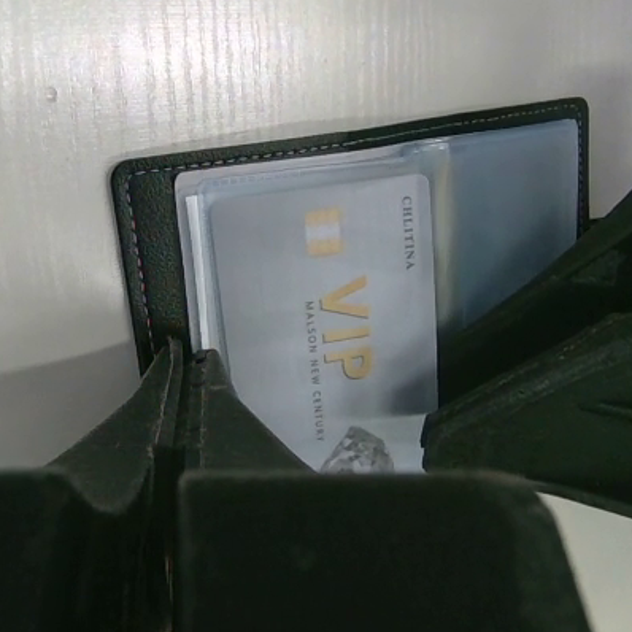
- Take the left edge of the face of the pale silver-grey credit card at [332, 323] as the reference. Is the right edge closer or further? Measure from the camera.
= further
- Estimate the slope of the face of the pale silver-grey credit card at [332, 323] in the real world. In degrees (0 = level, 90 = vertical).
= 12 degrees
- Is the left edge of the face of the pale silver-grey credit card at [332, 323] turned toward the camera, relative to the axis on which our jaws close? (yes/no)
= yes
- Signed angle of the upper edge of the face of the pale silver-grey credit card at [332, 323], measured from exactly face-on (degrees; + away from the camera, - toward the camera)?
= -12
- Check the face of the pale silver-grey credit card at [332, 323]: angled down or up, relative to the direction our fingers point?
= up
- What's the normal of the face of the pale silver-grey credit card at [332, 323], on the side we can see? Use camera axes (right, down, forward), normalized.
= x=0.37, y=0.18, z=-0.91
